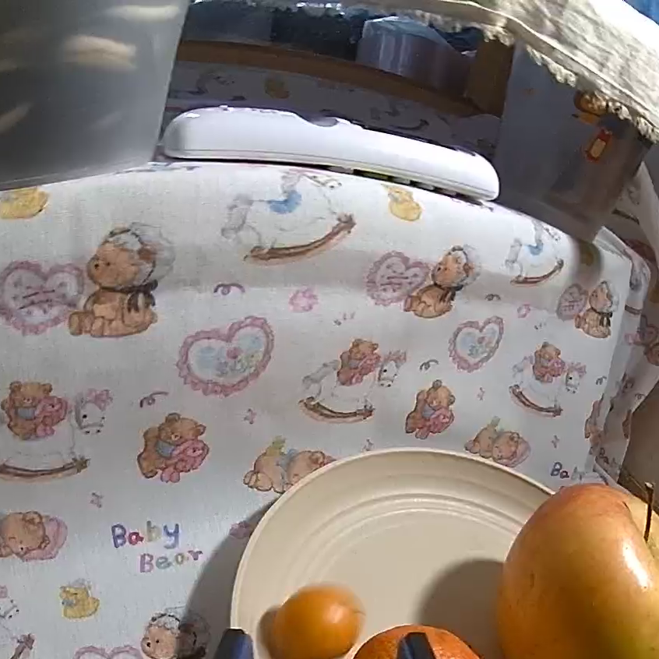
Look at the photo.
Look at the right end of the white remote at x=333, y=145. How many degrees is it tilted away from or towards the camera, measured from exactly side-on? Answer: Away by 21°
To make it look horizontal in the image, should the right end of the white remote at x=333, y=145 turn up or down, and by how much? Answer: Turn it up by 10°
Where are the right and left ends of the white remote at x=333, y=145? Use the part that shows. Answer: x=500, y=189 and x=161, y=132
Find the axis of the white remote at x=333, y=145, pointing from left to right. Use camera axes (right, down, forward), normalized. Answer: [0.93, 0.05, 0.35]
